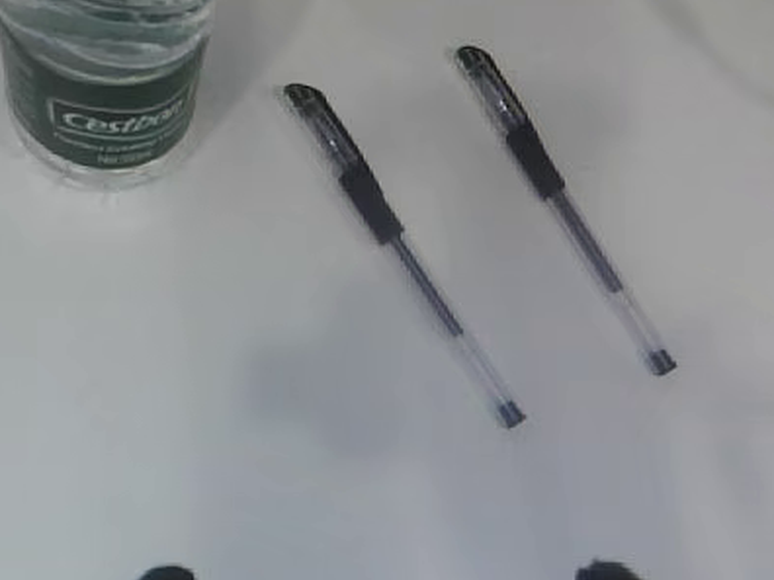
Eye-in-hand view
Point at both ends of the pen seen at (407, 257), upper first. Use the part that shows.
(294, 82) and (517, 425)
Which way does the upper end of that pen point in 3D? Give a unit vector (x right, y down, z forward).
x=-0.54, y=-0.83, z=0.08
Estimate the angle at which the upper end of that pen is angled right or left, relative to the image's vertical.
33 degrees left
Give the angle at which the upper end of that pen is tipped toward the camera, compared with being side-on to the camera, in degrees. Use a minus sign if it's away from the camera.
-6
